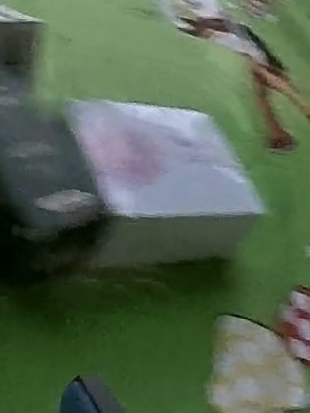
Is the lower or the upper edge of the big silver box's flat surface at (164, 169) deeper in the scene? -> Upper.
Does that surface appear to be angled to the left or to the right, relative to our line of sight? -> Right.
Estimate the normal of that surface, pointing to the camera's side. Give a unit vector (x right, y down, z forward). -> (0.49, -0.59, -0.64)
